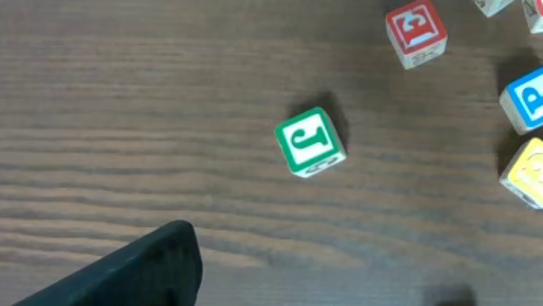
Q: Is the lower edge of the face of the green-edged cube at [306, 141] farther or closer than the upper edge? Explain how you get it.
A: Normal (right, down, forward): (-0.26, -0.12, -0.96)
Result: Closer.
